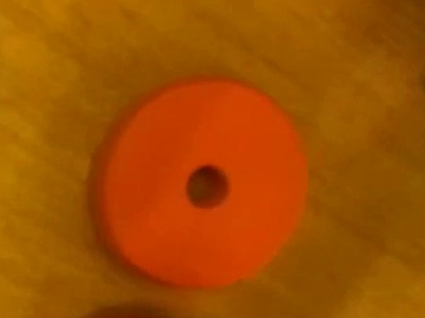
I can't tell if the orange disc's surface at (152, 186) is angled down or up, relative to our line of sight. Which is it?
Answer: down
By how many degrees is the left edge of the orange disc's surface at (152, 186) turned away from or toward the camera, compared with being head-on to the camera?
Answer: 13° toward
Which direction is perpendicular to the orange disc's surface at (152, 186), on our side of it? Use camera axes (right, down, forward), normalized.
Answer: (0.29, 0.12, -0.95)
